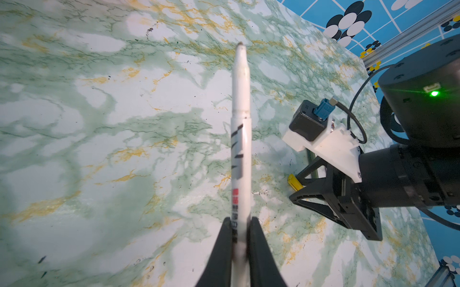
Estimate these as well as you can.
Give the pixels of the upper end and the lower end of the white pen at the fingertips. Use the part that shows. (242, 42) and (239, 286)
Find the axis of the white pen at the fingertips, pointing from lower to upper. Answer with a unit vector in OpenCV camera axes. [0.00, -0.99, -0.16]
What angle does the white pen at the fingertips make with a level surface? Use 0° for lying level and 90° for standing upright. 24°
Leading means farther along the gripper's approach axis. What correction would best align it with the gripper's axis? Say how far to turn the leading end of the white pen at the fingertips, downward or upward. turn it 69° downward
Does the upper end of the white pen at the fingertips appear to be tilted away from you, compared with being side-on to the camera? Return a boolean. false
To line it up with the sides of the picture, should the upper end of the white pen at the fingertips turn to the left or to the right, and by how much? turn it 1° to the left
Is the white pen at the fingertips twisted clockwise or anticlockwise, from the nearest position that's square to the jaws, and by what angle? 1° clockwise
